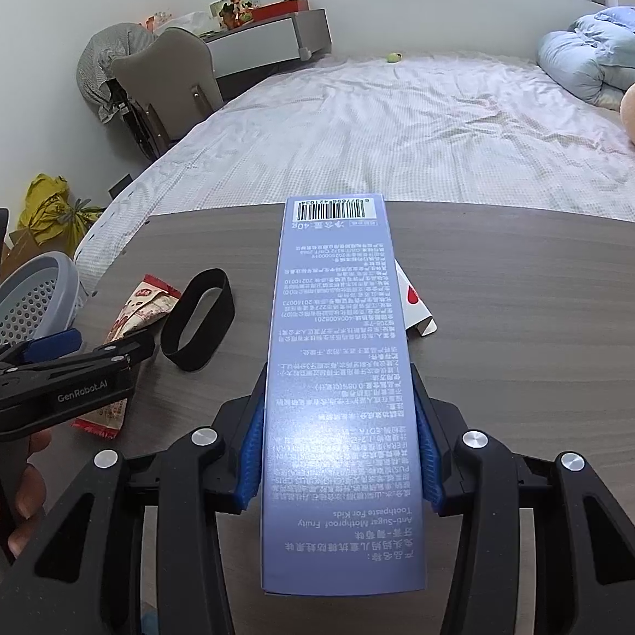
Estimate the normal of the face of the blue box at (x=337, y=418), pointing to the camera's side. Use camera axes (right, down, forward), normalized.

x=-0.07, y=-0.53, z=-0.85

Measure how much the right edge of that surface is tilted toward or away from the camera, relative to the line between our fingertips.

2 degrees toward

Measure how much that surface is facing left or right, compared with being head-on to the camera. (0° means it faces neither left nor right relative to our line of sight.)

1 degree left

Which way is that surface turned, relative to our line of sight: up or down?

up

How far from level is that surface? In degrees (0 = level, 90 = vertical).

10 degrees

